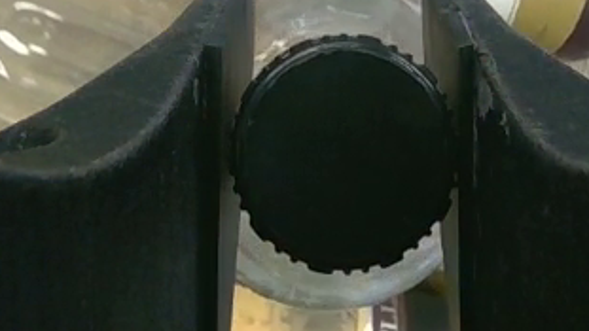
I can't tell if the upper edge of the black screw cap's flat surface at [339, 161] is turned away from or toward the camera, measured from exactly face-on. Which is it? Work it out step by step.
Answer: Normal (right, down, forward): [-0.03, 0.28, -0.96]
Result: Toward the camera.
